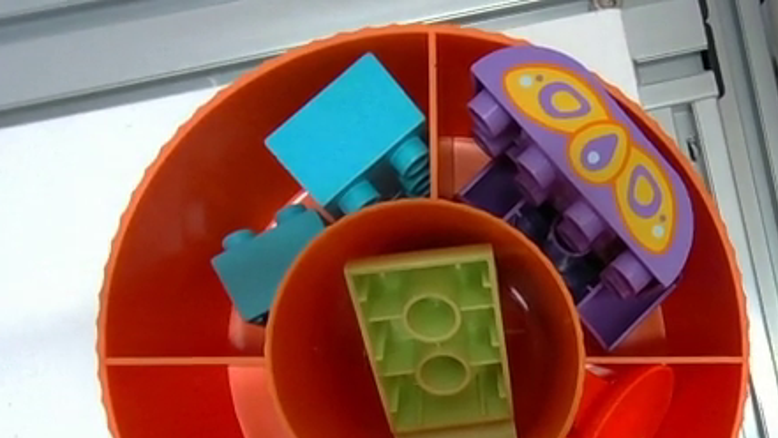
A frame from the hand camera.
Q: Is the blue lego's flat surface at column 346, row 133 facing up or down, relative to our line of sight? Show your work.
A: Normal (right, down, forward): (-0.14, -0.21, -0.97)
Result: up
